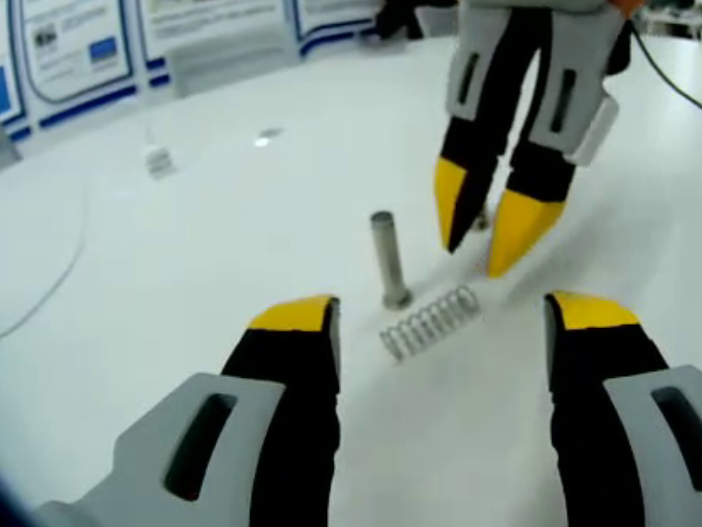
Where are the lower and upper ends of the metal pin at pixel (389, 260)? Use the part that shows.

(399, 309) and (379, 211)

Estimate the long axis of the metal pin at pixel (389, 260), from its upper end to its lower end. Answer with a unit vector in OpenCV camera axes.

(0.20, 0.74, 0.64)

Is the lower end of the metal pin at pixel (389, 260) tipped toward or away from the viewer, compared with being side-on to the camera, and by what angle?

42 degrees away from the viewer

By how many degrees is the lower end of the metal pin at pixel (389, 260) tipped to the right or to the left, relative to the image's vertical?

12 degrees to the right

